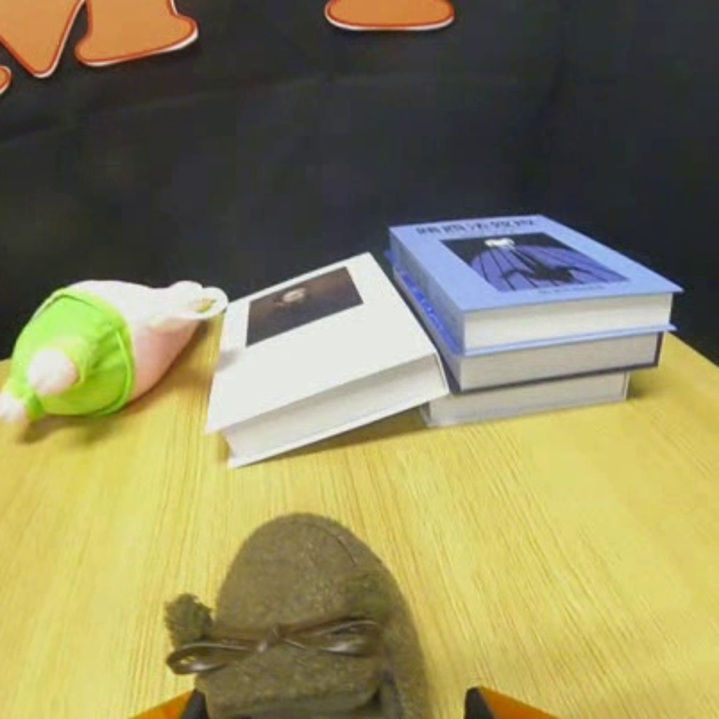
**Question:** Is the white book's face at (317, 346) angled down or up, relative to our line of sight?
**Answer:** Up.

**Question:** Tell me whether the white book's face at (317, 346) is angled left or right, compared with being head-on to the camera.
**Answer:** Left.

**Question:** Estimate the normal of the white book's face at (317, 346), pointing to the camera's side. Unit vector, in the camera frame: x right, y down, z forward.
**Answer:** x=-0.34, y=-0.82, z=-0.47

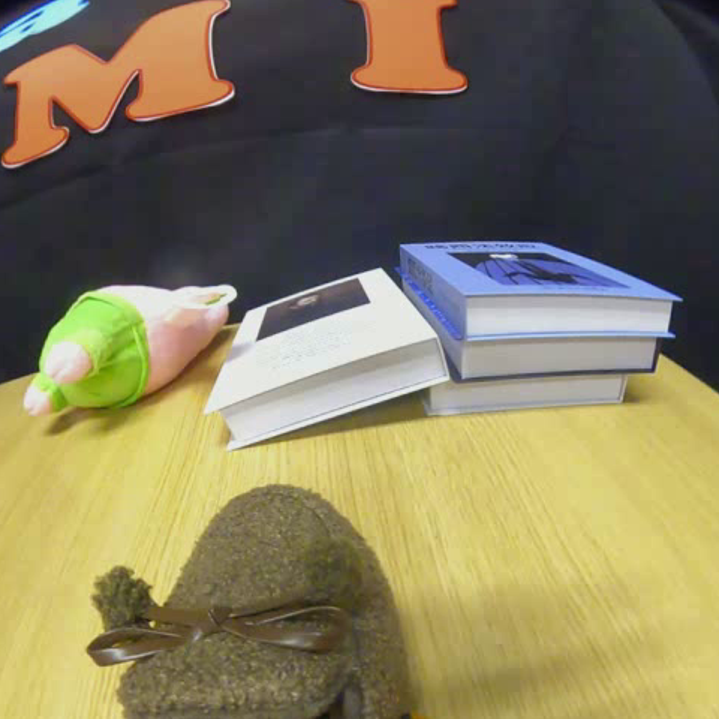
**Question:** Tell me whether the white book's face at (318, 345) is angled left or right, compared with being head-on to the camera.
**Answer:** Left.

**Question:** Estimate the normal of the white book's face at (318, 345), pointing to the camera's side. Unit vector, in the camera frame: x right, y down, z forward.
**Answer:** x=-0.34, y=-0.85, z=-0.40

